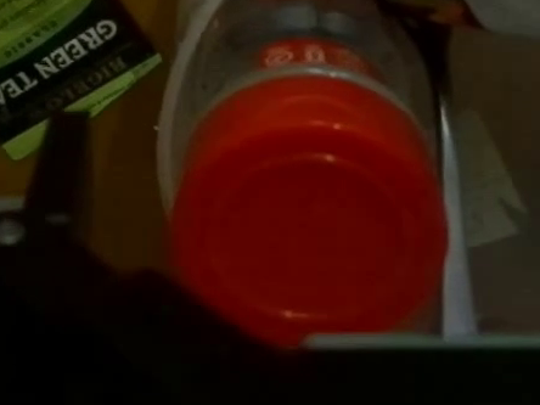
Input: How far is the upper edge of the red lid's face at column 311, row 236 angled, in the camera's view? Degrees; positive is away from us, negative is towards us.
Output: -35
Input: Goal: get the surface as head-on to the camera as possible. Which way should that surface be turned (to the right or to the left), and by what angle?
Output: turn it left by 6 degrees
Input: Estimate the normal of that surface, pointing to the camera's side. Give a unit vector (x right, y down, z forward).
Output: x=0.05, y=0.54, z=-0.84
